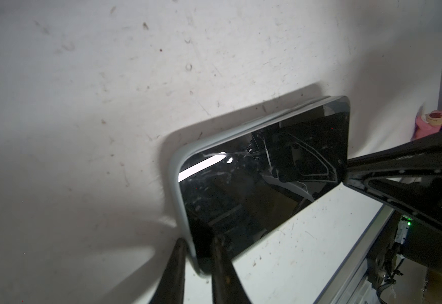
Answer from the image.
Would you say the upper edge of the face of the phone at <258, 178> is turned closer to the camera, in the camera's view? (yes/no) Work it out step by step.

Normal (right, down, forward): [0.54, 0.17, -0.82]
Result: yes

